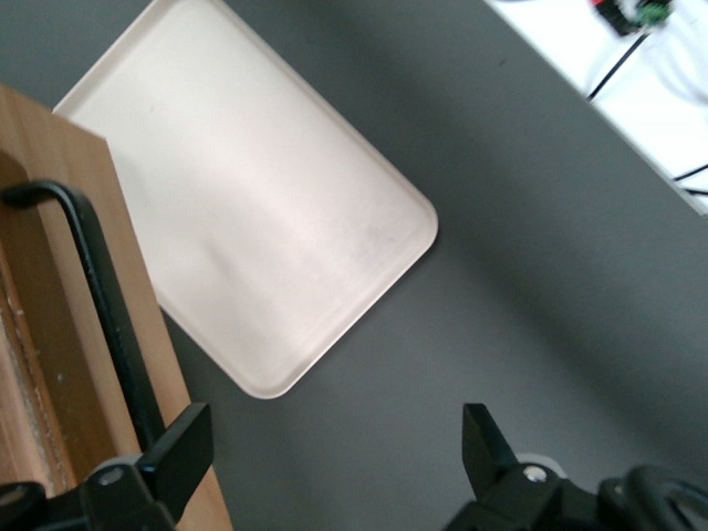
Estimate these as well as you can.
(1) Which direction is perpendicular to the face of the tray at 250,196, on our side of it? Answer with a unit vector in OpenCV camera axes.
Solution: [-0.05, 0.01, -1.00]
